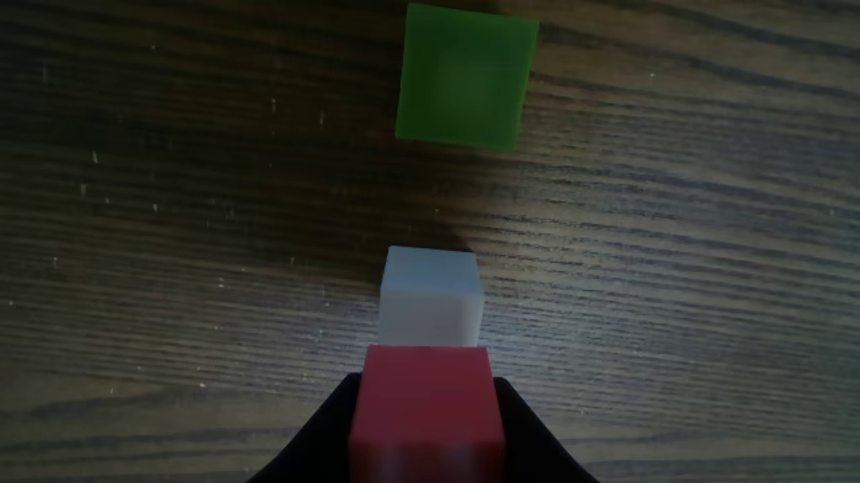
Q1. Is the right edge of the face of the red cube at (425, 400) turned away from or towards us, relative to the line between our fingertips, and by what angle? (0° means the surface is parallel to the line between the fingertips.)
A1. 2° away

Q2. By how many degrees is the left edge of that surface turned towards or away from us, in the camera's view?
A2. 3° towards

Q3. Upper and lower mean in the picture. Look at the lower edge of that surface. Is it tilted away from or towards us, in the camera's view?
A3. towards

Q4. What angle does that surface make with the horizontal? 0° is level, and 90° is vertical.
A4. 87°

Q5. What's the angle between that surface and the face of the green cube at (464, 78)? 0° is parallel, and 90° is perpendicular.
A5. 87°

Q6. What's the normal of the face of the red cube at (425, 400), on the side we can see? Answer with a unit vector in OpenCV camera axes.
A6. x=0.04, y=-0.91, z=-0.42

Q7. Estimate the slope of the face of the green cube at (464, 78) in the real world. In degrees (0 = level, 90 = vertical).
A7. 1°

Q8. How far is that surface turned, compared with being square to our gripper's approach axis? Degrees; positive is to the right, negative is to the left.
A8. 2

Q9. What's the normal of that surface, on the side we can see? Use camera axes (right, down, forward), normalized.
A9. x=-0.01, y=0.38, z=-0.93

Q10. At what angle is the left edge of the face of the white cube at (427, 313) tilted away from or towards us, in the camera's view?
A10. 1° towards

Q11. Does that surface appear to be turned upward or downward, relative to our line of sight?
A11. down

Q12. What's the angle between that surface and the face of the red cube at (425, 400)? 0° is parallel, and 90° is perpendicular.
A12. 83°

